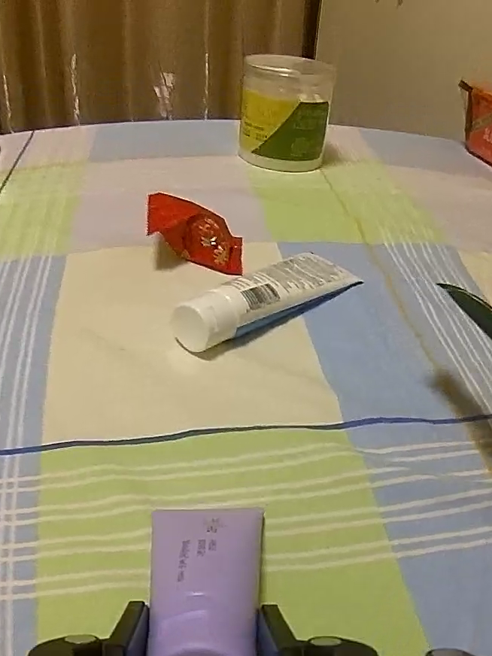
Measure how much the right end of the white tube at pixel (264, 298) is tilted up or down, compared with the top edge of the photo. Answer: Up by 22°.
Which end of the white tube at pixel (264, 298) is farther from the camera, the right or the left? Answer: Right.
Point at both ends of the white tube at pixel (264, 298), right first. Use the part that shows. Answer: (355, 263) and (174, 336)
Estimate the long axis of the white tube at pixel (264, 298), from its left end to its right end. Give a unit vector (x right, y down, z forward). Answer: [0.65, -0.30, 0.70]
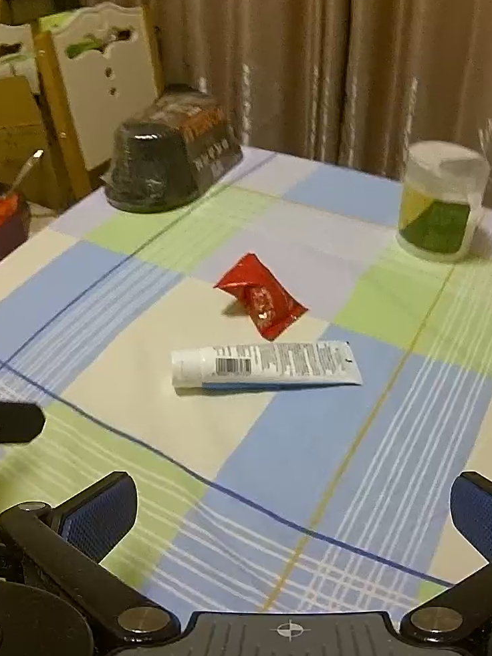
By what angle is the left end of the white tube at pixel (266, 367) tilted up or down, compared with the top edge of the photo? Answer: Down by 4°.
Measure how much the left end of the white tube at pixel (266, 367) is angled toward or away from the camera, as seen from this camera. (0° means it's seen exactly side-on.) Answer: Toward by 13°.
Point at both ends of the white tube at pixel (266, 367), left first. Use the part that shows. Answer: (171, 373) and (361, 361)
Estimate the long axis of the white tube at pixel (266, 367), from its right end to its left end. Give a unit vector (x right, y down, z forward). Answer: [-0.98, 0.04, -0.18]
